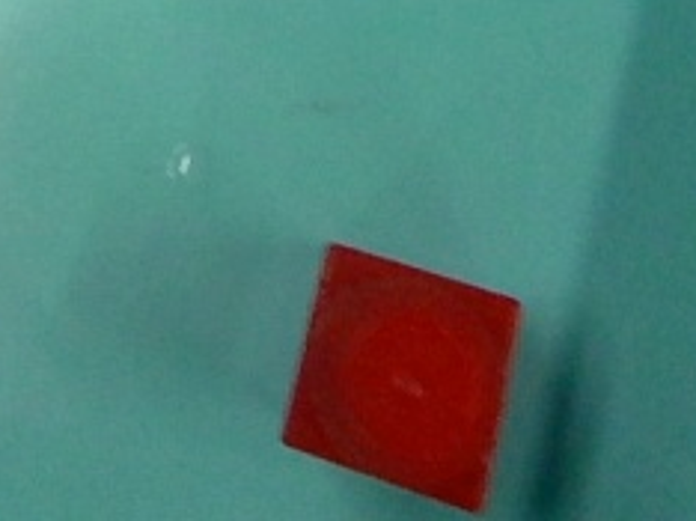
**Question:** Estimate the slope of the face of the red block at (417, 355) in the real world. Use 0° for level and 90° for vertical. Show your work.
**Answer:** Normal (right, down, forward): [-0.19, -0.09, -0.98]
Up: [0.00, 0.00, -1.00]
Result: 12°

